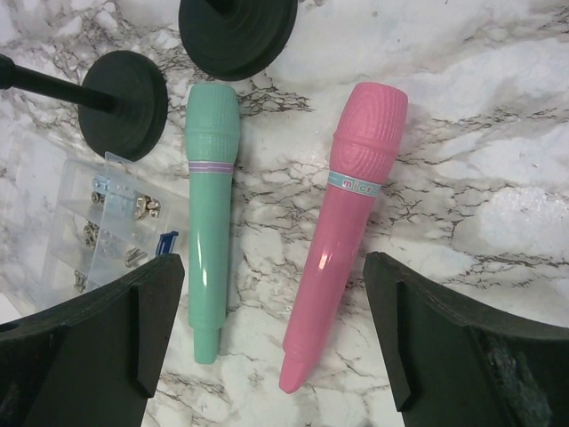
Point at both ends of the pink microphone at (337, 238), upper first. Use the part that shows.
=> (383, 84) and (289, 394)
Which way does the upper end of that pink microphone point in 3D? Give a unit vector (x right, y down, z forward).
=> x=0.24, y=-0.94, z=-0.23
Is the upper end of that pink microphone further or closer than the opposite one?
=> closer
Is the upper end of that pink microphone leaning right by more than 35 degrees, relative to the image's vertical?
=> no
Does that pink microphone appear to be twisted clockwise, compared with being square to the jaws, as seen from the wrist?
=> yes
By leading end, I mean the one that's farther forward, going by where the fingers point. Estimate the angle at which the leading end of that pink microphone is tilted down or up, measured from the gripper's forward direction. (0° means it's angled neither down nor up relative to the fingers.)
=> 54 degrees up
